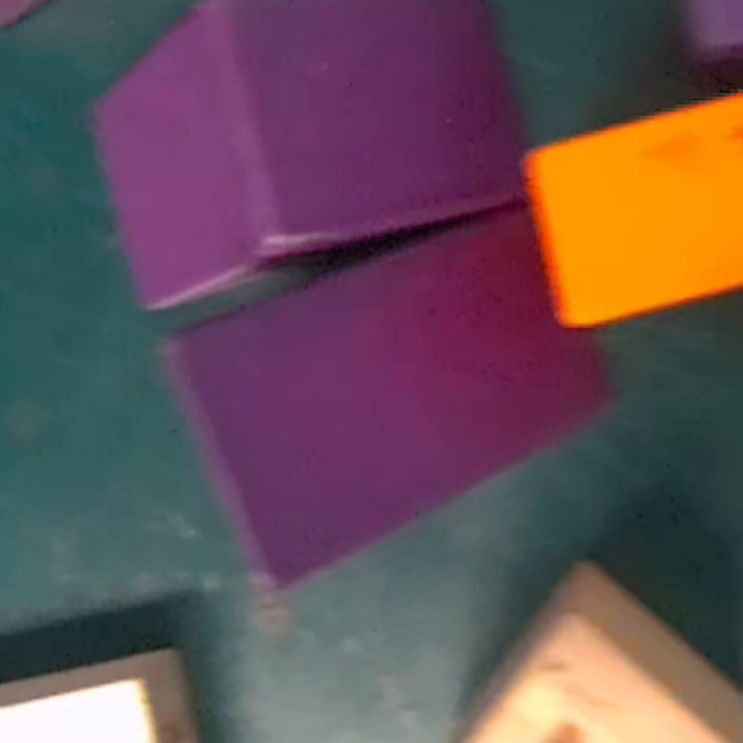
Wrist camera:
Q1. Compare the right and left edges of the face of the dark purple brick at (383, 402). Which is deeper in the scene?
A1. The right edge.

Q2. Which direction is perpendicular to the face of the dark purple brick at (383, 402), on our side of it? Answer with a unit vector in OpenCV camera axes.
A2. [0.47, -0.21, -0.86]

